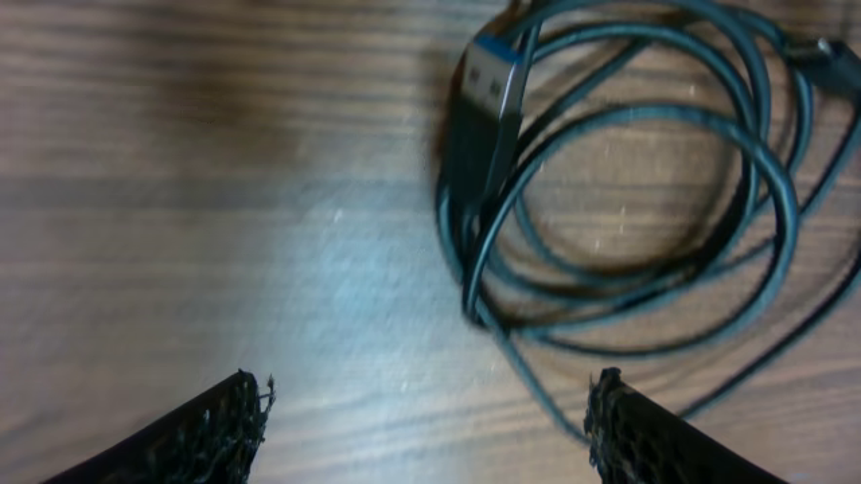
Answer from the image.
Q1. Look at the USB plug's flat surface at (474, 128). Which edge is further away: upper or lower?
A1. The lower edge

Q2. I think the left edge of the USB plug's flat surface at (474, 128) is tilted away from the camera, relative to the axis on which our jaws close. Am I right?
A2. Yes

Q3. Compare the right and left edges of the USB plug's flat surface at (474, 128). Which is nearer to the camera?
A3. The right edge

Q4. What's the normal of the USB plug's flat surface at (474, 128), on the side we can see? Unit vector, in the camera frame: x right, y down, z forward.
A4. [-0.83, 0.38, -0.41]

